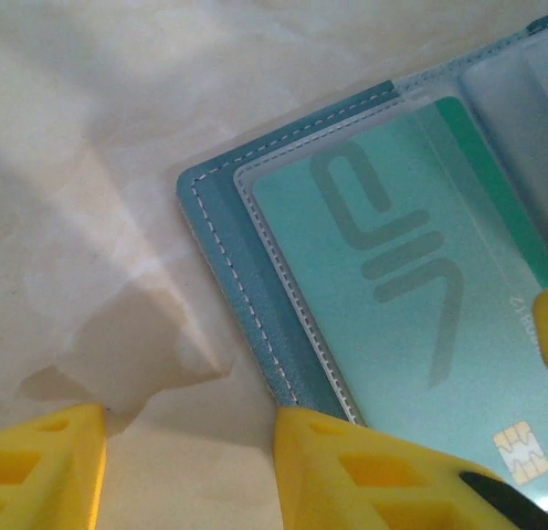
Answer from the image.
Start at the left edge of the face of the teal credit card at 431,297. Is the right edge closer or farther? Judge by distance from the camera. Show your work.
Normal (right, down, forward): (0.19, -0.18, -0.97)
Result: farther
